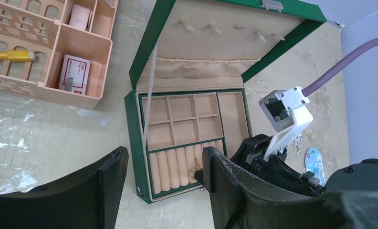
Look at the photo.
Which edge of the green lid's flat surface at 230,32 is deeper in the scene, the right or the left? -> the right edge
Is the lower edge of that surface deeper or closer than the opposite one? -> deeper
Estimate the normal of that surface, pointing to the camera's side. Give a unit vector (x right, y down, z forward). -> x=0.29, y=0.92, z=-0.28
